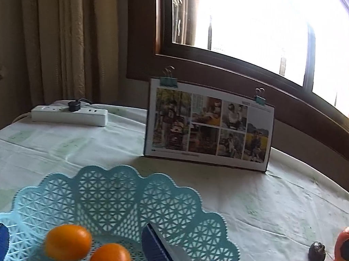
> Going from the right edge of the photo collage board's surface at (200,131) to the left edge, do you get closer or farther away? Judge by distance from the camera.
closer
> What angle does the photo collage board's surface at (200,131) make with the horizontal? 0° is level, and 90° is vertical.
72 degrees
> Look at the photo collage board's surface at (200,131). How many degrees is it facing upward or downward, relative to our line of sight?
6 degrees downward
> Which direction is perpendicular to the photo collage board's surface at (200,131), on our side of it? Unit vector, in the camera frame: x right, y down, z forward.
(0.26, 0.09, -0.96)
